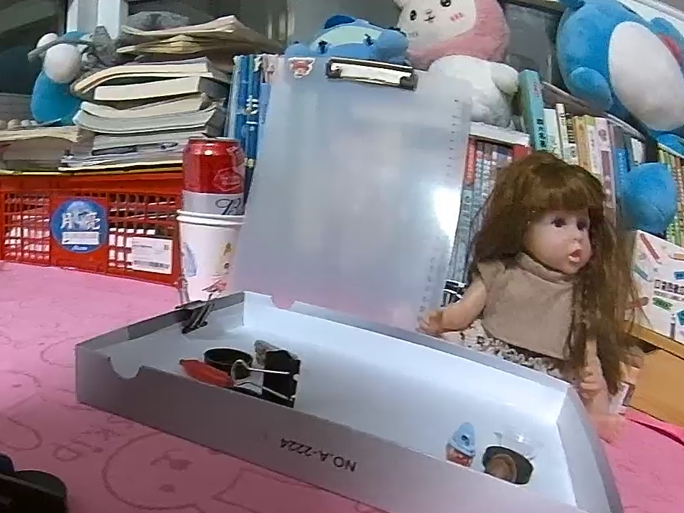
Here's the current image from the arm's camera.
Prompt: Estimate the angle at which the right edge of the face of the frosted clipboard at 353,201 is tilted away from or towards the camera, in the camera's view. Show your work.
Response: Normal (right, down, forward): (-0.22, -0.26, -0.94)
Result: 12 deg towards

